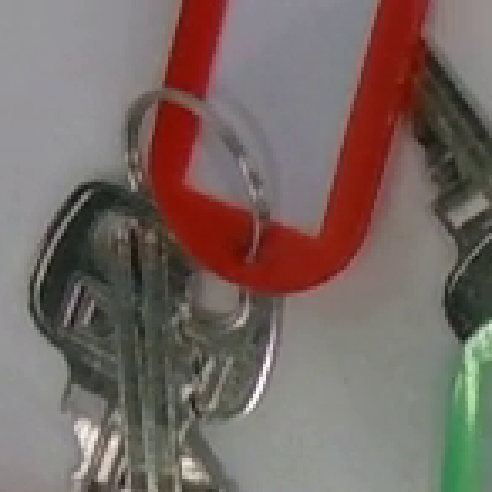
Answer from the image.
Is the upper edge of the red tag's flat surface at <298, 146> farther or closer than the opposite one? farther
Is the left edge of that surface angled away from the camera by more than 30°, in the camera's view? no
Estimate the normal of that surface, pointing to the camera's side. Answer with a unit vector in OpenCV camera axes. (-0.38, -0.10, -0.92)
